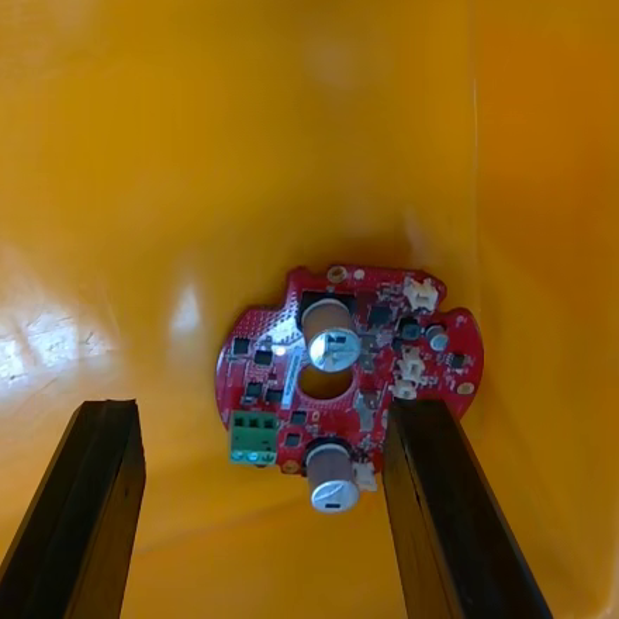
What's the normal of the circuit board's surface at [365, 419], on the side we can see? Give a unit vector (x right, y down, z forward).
(0.13, 0.59, -0.80)

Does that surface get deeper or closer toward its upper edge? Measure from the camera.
Closer

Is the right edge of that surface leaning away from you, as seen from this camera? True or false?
True

